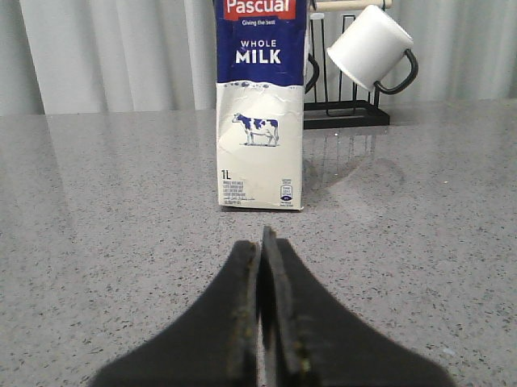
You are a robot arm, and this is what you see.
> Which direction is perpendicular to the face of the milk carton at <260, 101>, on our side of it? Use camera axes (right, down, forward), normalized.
(-0.19, 0.36, -0.91)
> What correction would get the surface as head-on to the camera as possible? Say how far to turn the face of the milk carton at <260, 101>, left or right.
turn it right by 11°
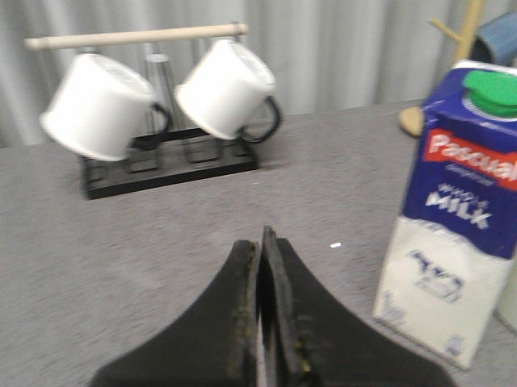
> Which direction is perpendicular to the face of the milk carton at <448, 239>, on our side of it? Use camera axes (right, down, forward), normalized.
(-0.58, 0.46, -0.67)
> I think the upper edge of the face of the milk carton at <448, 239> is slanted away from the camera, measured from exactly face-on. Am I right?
no
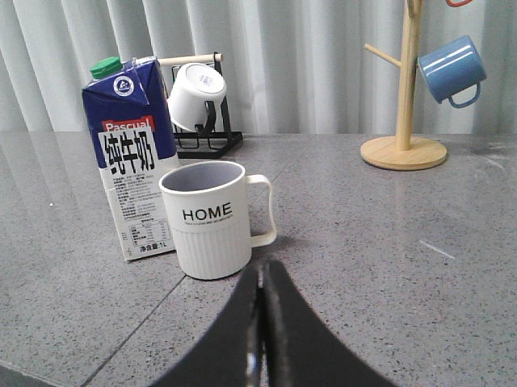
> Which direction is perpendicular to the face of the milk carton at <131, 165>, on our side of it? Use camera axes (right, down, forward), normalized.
(0.24, 0.37, -0.90)
